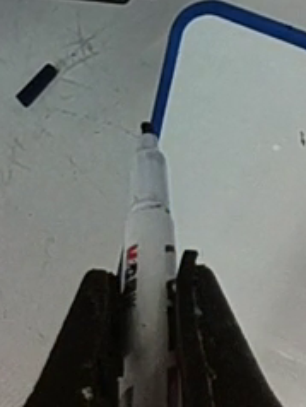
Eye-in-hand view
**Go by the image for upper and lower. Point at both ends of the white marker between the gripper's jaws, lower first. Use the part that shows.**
(146, 406) and (152, 125)

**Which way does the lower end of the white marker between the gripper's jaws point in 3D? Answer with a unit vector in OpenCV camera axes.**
[-0.01, 0.63, -0.78]

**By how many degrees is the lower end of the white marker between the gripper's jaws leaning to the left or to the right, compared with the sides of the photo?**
1° to the left.

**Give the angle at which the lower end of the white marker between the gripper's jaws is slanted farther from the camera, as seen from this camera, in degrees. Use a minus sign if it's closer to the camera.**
-48

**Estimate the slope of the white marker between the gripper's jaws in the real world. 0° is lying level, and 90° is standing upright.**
26°.

